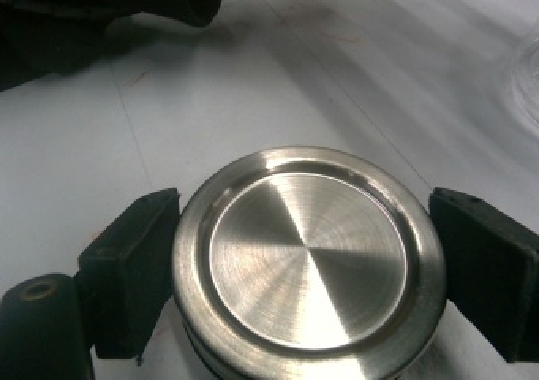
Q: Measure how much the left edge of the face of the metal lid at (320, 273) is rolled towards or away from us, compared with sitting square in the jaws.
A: away by 1 degree
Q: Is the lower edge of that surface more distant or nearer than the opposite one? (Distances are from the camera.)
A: nearer
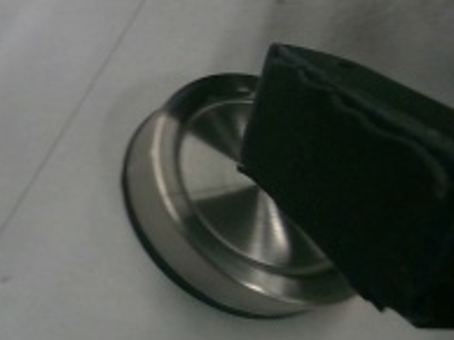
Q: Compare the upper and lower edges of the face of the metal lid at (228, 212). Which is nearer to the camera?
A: lower
